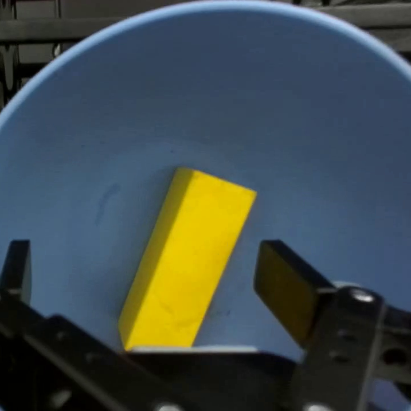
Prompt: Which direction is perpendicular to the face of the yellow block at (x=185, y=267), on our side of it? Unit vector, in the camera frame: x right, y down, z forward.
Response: x=0.33, y=0.18, z=-0.93

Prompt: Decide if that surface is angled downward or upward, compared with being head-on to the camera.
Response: down

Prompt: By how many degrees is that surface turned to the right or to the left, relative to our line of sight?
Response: right by 17 deg

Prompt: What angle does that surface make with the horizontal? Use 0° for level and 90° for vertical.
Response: 2 deg

